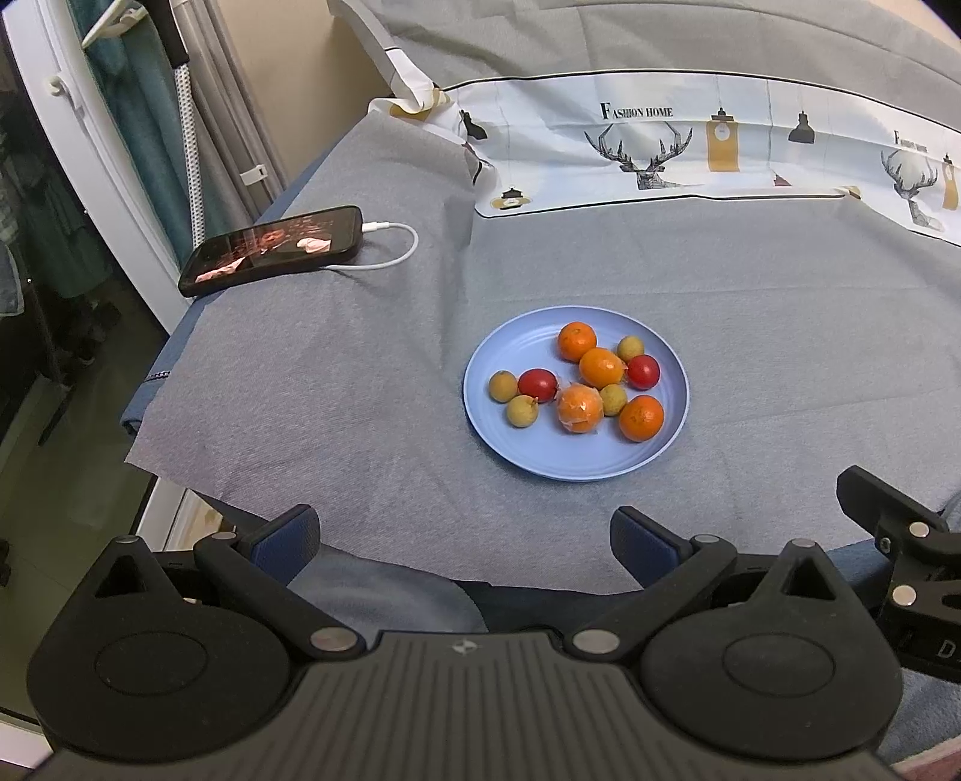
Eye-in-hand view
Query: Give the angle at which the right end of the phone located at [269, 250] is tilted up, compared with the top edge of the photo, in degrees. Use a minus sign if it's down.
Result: 15
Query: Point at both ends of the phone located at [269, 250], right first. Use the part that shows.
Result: [364, 229] and [176, 278]
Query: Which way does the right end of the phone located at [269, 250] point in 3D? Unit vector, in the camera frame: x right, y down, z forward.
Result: x=0.98, y=-0.18, z=0.12
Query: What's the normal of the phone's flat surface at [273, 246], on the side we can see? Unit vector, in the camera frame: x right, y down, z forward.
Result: x=-0.02, y=-0.61, z=-0.79
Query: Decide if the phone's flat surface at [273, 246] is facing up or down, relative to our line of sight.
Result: up
